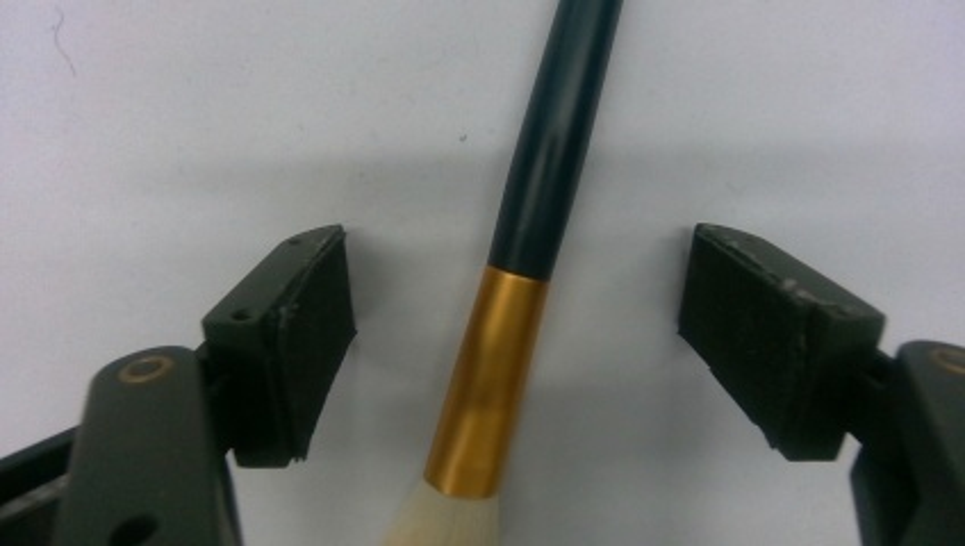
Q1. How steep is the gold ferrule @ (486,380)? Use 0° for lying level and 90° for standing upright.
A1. 1°

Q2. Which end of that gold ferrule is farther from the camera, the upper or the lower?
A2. The lower end

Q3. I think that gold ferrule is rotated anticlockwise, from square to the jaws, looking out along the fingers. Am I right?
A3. No

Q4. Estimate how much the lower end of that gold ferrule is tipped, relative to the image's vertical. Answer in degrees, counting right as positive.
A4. -14

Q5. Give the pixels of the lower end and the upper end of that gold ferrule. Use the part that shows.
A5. (456,496) and (514,273)

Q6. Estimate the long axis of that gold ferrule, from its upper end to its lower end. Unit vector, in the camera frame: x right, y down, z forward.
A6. x=-0.24, y=0.96, z=0.16

